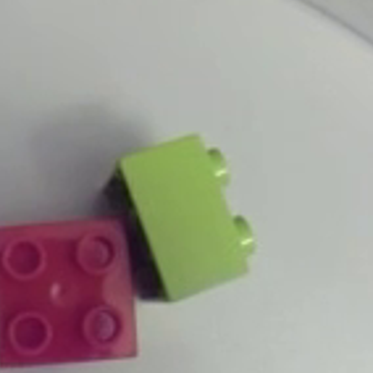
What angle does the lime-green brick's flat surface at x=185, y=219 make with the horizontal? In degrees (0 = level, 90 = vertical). 1 degree
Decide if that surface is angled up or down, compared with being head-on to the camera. up
